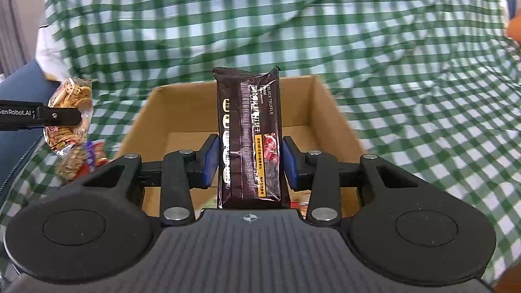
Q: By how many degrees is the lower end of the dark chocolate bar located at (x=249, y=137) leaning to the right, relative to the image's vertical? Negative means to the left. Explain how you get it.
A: Ends: lower (x=253, y=209); upper (x=245, y=65)
Result: 3
